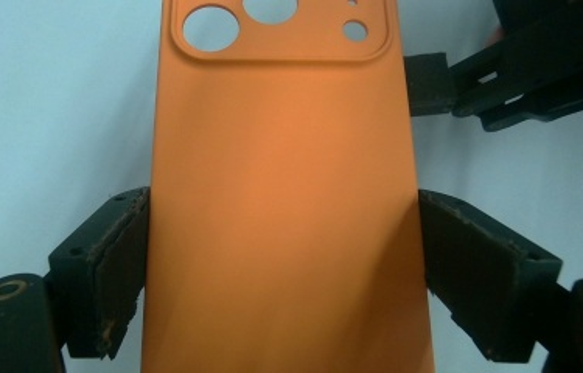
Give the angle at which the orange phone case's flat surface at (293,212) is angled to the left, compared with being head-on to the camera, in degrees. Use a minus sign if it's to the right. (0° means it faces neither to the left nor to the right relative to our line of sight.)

-8

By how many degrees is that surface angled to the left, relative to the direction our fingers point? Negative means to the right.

-2

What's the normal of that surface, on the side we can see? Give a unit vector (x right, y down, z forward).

(0.14, -0.14, -0.98)

